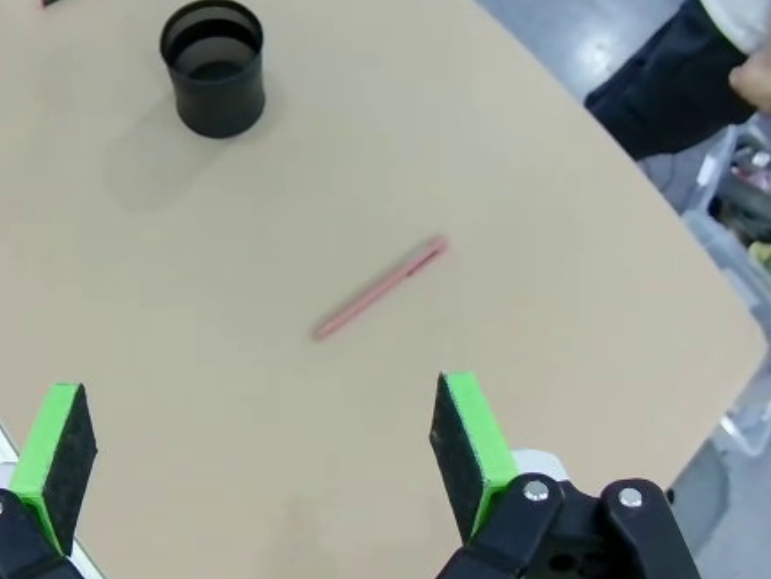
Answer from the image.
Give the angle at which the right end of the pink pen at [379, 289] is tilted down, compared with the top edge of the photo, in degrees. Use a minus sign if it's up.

-37

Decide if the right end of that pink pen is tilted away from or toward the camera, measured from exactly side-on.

Away from the camera

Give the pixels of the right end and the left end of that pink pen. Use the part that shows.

[445, 238] and [313, 338]

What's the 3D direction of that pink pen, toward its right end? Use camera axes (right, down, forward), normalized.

x=0.77, y=-0.58, z=0.26

